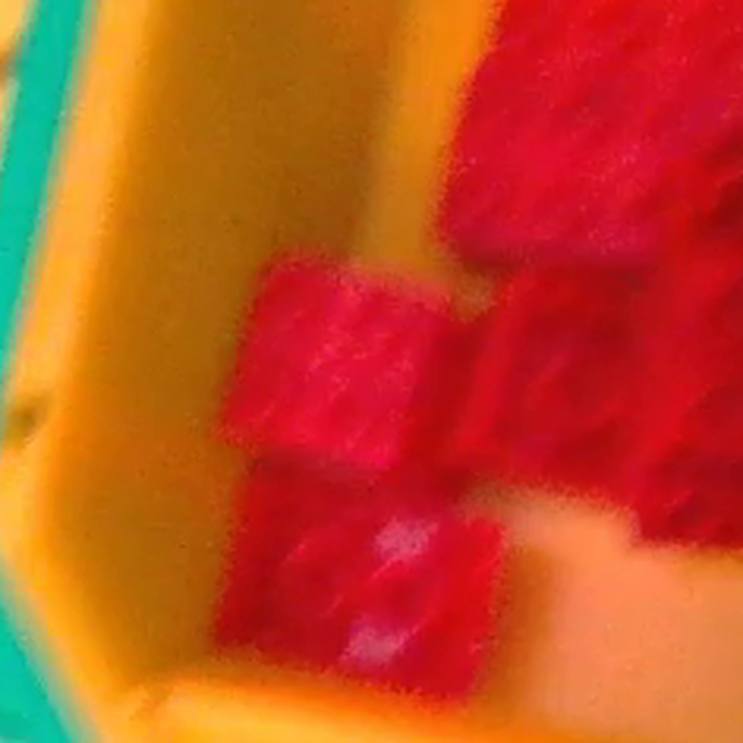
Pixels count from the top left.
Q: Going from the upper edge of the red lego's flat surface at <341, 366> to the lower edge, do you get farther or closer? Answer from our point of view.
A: closer
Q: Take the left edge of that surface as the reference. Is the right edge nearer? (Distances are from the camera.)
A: yes
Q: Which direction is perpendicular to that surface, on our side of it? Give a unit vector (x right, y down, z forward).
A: (-0.29, -0.27, -0.92)
